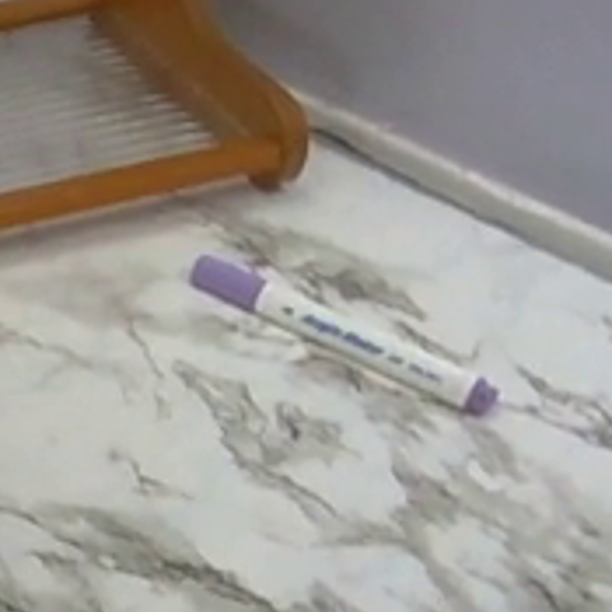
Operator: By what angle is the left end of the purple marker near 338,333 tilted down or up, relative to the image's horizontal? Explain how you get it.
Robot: Ends: left 195,265; right 492,406
Result: 25° up.
